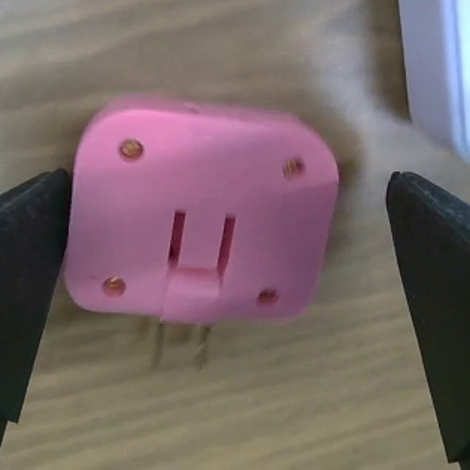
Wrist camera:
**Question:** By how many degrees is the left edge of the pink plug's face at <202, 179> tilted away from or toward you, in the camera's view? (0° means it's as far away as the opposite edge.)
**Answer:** toward by 3°

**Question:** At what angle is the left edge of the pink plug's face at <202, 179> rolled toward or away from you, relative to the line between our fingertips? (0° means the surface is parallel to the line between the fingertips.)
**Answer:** toward by 7°

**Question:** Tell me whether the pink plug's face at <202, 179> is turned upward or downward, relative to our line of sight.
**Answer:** down

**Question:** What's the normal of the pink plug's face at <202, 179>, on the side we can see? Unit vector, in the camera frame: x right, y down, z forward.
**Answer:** x=0.10, y=0.44, z=-0.89

